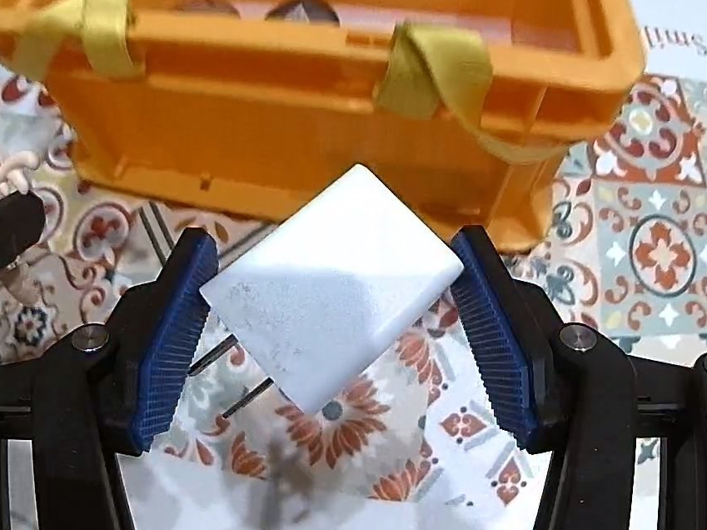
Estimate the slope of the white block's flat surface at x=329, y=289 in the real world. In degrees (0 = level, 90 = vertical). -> 12 degrees.
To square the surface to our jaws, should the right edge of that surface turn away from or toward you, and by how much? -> 0 degrees.
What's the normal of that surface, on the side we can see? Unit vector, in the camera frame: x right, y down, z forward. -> x=0.04, y=-0.17, z=-0.98
